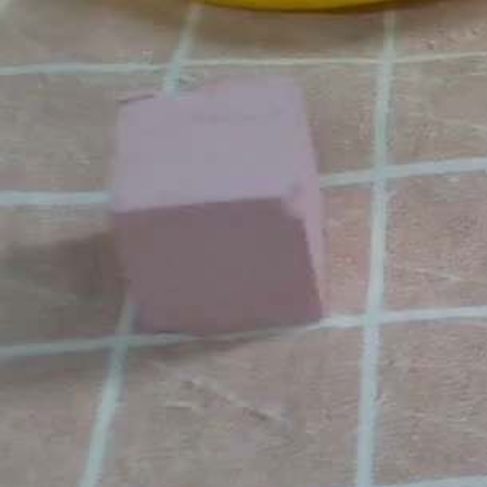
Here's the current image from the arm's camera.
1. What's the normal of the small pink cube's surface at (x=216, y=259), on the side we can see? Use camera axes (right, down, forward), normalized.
[-0.06, 0.69, -0.72]
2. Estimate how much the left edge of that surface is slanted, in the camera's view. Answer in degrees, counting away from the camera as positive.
6
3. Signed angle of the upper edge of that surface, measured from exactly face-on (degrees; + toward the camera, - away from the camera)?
44
